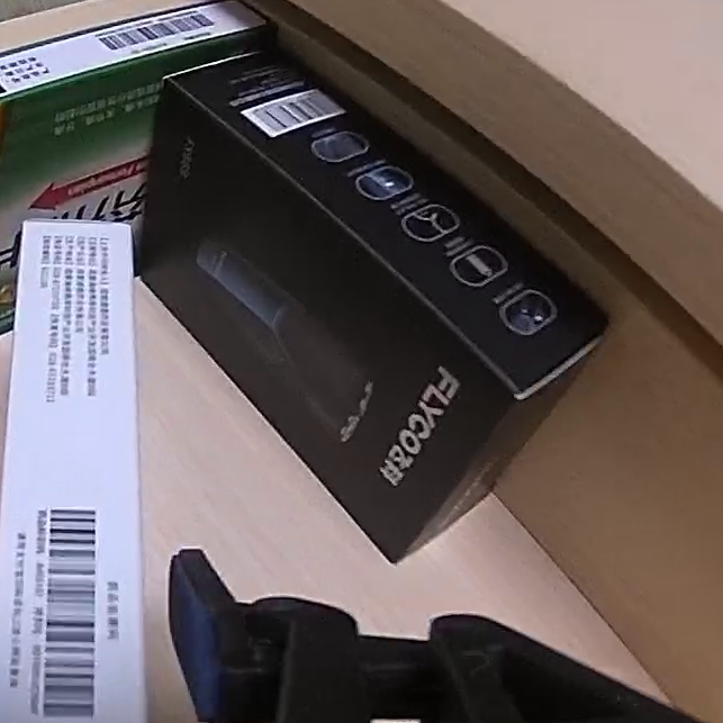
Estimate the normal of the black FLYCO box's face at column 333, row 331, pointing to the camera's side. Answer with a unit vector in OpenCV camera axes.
x=-0.65, y=0.38, z=-0.66
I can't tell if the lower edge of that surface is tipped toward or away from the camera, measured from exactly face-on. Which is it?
Away
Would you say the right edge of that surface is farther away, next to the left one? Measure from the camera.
No
